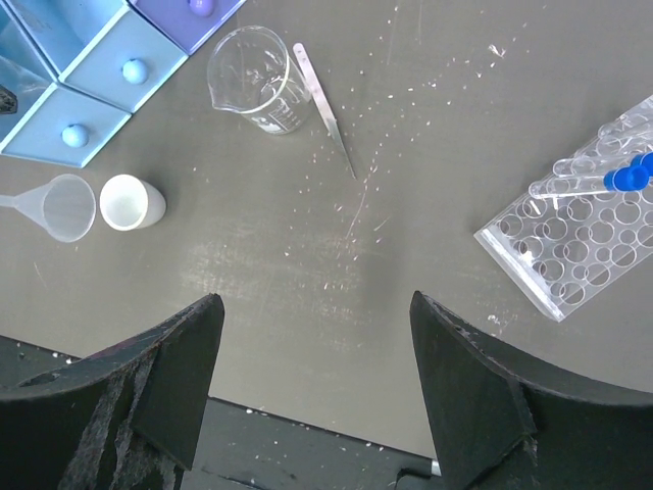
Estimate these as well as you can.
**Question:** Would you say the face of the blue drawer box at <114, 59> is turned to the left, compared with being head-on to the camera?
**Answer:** No.

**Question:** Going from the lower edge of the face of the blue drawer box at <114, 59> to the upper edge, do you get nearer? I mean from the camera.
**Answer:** Yes.

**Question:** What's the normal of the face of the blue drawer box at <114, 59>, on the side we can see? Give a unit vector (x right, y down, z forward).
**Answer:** x=0.63, y=0.76, z=-0.12

